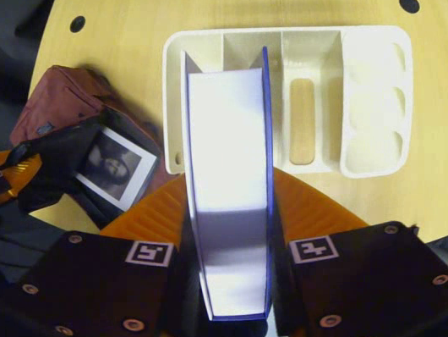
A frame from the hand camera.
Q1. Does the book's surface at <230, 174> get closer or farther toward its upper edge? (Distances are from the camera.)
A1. Closer.

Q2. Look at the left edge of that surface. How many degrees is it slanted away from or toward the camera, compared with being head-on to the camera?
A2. 1° away.

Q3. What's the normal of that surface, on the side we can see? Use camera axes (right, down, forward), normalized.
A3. [-0.04, 0.20, -0.98]

